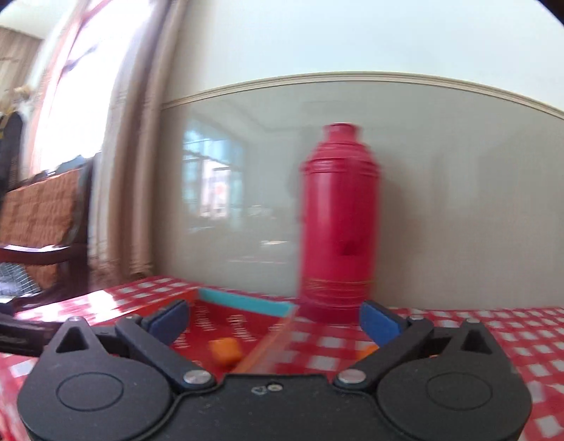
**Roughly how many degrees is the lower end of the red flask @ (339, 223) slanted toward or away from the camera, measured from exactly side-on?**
away by 4 deg

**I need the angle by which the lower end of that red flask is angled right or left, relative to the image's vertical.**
left by 4 deg

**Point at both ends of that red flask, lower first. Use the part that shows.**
(330, 323) and (343, 123)

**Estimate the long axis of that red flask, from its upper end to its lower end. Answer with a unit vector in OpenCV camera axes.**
x=-0.05, y=1.00, z=0.06

